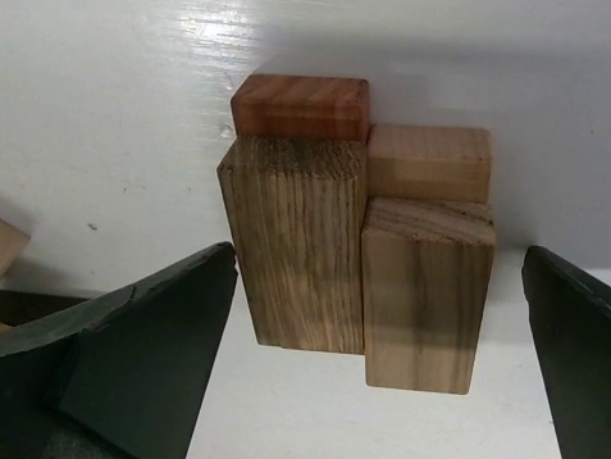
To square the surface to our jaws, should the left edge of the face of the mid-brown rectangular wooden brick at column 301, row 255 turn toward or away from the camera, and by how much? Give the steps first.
Normal (right, down, forward): (-0.22, 0.64, -0.74)
Line between the fingertips: (0.98, 0.01, -0.19)
Result: turn it toward the camera by 4°

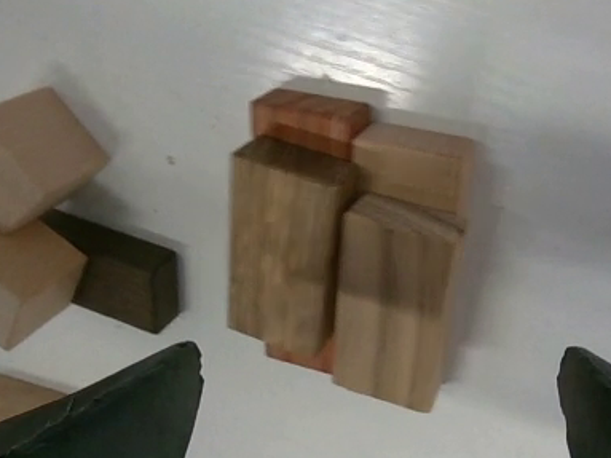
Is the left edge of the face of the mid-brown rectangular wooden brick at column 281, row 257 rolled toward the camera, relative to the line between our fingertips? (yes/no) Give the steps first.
Normal (right, down, forward): (-0.42, 0.44, -0.79)
Line between the fingertips: (0.99, -0.01, -0.16)
Result: no

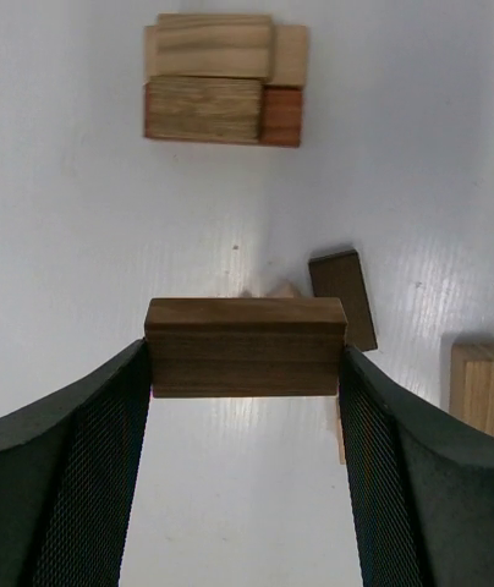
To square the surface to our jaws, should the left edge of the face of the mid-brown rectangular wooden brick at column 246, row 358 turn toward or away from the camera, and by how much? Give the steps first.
Normal (right, down, forward): (-0.01, 0.45, -0.89)
Line between the fingertips: (1.00, 0.01, -0.04)
Result: turn it away from the camera by 2°

